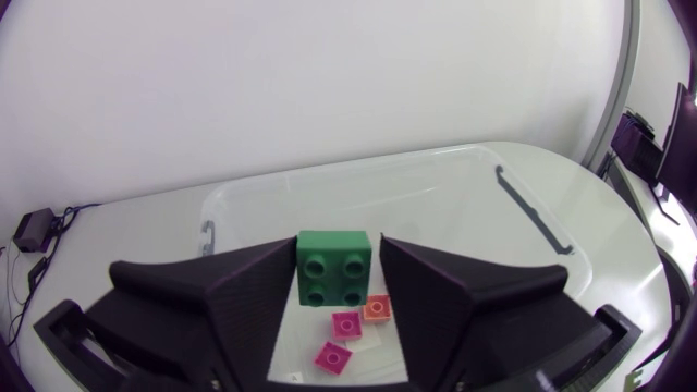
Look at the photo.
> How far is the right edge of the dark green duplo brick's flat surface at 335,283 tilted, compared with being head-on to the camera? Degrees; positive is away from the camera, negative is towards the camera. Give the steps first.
Normal (right, down, forward): x=0.05, y=0.26, z=-0.96
Result: 0
